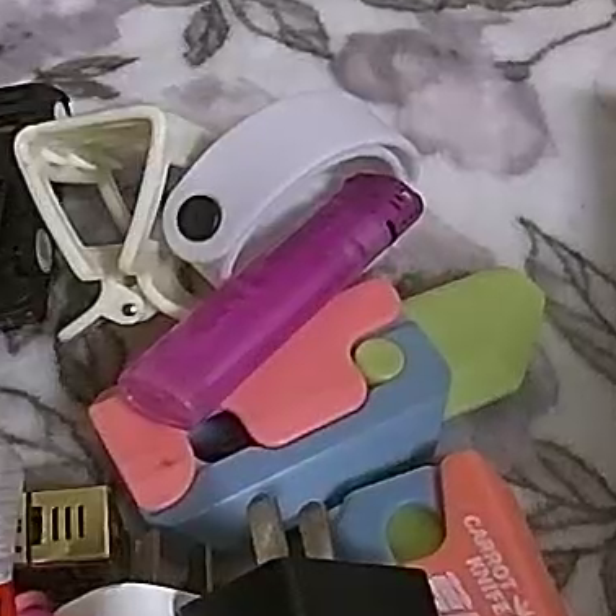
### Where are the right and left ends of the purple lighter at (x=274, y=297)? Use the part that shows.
(x=407, y=181) and (x=142, y=415)

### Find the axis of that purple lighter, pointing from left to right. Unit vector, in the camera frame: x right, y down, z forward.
x=0.62, y=-0.57, z=0.55

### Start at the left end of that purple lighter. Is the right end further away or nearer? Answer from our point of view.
further away

